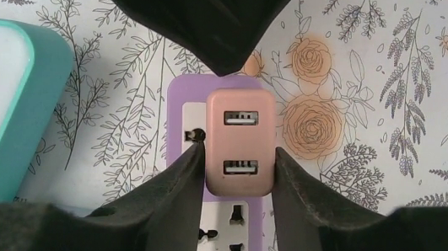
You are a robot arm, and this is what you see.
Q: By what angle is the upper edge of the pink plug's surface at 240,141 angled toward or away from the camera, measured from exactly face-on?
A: toward the camera by 7°
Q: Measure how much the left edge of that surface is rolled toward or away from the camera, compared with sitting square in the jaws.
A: away from the camera by 2°
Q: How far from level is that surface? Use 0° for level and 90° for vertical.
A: 11°
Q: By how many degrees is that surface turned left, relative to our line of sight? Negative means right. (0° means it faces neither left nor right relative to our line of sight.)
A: 2
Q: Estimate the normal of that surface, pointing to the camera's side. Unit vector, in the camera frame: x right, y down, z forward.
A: (-0.08, 0.07, -0.99)
